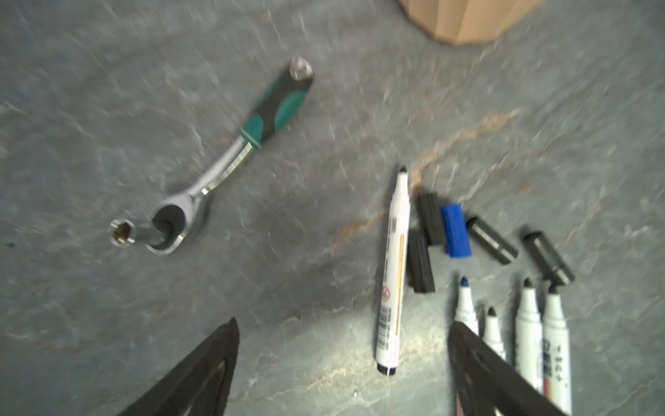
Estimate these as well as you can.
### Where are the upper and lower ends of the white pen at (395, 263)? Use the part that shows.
(403, 167) and (385, 374)

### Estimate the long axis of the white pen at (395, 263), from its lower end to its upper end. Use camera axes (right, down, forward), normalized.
(0.15, -0.97, 0.17)

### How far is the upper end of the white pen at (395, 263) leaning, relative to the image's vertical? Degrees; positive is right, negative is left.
5

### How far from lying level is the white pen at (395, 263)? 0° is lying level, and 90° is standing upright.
4 degrees.

